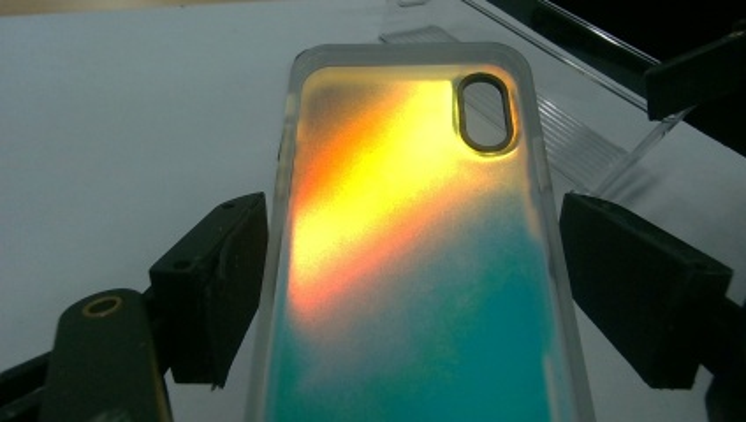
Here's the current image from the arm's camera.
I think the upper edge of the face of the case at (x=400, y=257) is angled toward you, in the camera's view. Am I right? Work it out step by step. Normal (right, down, forward): (-0.02, -0.43, -0.90)
Result: no
